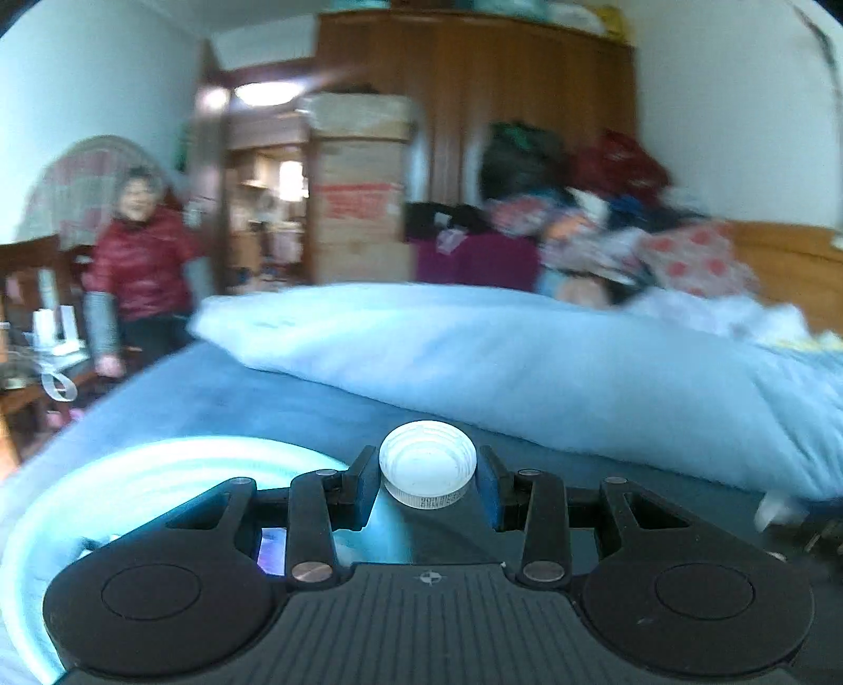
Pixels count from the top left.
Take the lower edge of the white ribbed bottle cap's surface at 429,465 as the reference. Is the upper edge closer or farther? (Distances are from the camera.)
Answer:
farther
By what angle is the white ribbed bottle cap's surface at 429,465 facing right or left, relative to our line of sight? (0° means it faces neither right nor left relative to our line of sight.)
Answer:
left by 3 deg
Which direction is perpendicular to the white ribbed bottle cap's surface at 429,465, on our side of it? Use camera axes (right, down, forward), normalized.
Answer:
[-0.06, -0.62, -0.78]
